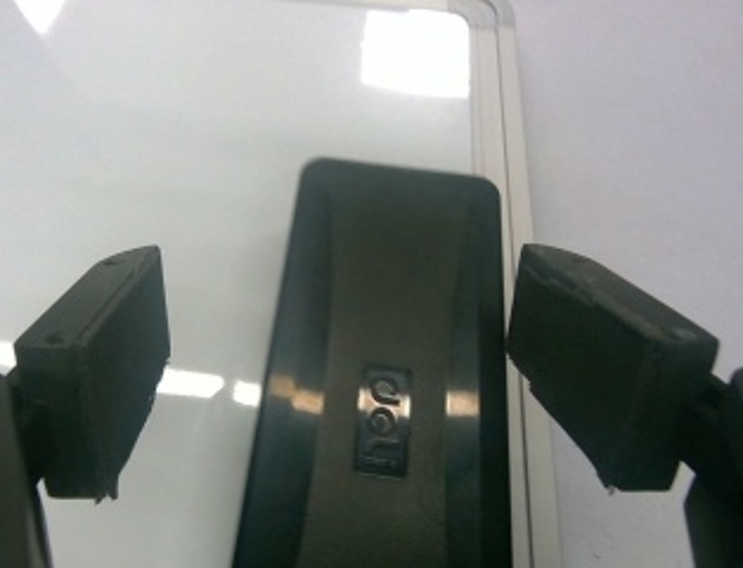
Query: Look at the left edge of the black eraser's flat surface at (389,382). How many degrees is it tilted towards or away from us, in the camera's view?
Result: 9 deg towards us
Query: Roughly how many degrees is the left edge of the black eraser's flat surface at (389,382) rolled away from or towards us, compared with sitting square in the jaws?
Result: 1 deg away from us
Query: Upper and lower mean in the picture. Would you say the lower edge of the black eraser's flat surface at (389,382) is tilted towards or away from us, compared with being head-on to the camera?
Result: towards us
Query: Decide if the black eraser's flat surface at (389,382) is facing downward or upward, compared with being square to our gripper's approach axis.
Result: upward
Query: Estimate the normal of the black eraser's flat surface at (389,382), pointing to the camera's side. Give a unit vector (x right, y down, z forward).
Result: (0.12, -0.45, -0.89)
